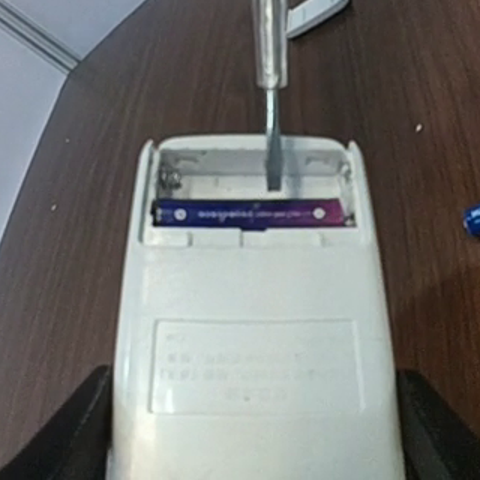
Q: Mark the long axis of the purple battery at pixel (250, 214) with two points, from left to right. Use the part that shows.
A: (152, 214) and (348, 211)
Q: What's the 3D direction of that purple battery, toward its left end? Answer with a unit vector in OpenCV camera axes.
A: [-1.00, 0.02, -0.03]
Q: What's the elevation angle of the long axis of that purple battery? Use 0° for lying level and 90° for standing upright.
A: 44°
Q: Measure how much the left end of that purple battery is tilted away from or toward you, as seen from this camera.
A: Toward by 3°
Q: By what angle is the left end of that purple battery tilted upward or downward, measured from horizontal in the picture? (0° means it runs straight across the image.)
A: Down by 1°
